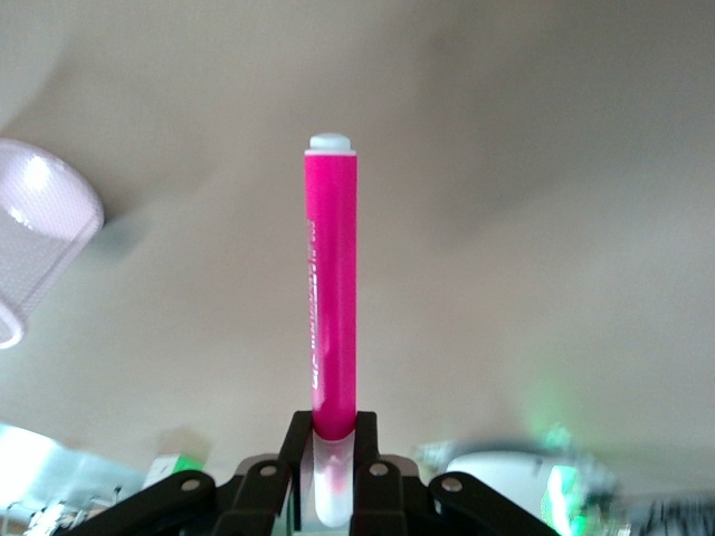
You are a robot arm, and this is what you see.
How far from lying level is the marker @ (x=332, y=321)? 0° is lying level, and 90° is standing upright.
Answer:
27°
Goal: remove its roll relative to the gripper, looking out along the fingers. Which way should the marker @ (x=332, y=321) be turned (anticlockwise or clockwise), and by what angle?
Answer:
turn it anticlockwise by 2°
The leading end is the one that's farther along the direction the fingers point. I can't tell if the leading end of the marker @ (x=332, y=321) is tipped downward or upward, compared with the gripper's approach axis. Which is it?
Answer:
down
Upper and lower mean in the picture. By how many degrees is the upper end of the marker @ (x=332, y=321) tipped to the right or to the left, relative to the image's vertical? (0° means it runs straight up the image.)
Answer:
0°
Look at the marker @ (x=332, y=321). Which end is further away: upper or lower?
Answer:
lower
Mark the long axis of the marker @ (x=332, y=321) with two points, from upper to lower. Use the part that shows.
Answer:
(x=331, y=134) and (x=334, y=526)
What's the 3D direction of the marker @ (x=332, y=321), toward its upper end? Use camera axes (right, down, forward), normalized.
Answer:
[0.01, -0.93, -0.36]
